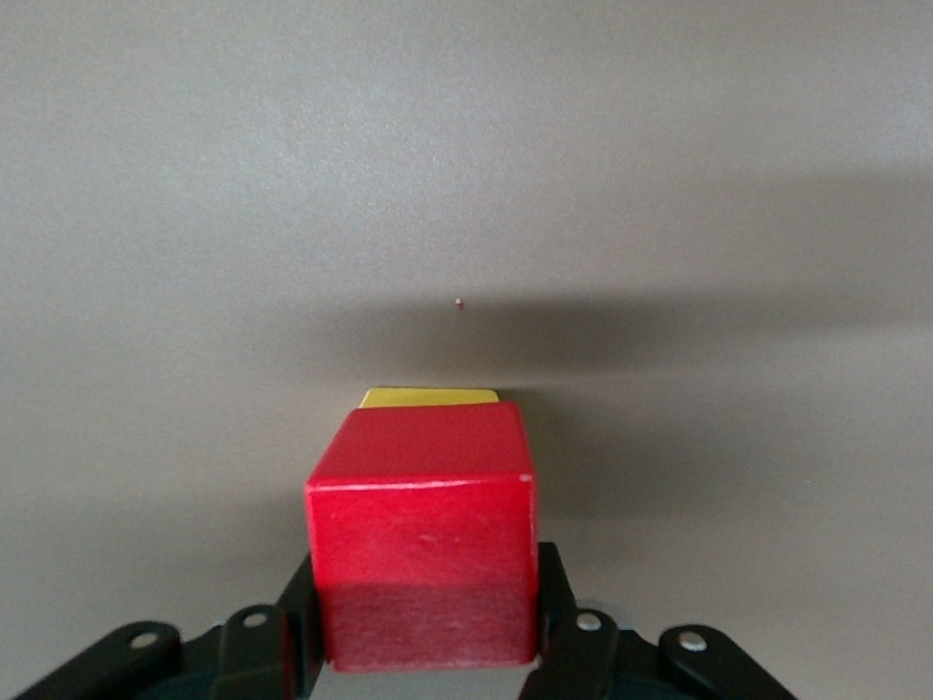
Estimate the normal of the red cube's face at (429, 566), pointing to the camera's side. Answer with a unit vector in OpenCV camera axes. (0.02, 0.18, -0.98)
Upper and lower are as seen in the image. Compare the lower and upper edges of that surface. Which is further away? The lower edge
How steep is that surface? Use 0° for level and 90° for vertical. 1°
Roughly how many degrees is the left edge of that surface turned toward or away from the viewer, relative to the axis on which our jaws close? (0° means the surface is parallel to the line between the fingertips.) Toward the viewer by 1°
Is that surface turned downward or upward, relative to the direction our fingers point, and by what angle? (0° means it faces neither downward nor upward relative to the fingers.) Downward by 6°
